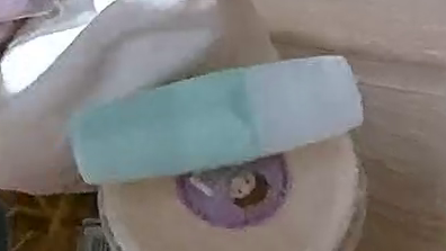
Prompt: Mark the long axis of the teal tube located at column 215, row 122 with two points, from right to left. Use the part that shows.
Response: column 358, row 88 and column 71, row 154

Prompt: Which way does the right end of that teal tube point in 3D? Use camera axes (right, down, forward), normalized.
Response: x=0.97, y=-0.23, z=0.00

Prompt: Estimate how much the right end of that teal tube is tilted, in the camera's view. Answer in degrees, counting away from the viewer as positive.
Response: -1

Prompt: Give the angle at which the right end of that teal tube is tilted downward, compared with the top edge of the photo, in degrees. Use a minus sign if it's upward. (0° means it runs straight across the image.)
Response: -13

